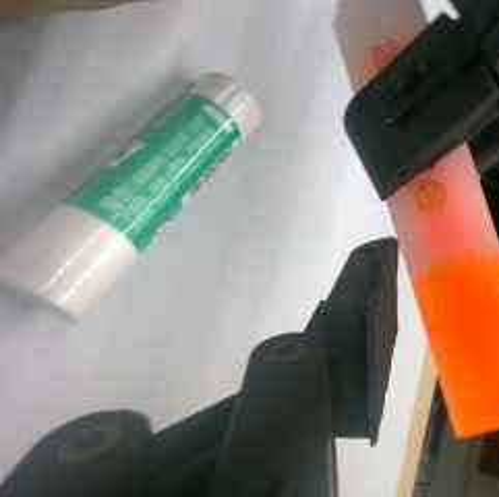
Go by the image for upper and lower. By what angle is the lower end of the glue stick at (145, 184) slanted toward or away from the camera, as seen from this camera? toward the camera by 23 deg
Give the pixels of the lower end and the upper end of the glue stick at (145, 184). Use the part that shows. (33, 300) and (240, 85)
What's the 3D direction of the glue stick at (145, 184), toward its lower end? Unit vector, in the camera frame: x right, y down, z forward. x=-0.50, y=0.78, z=-0.37
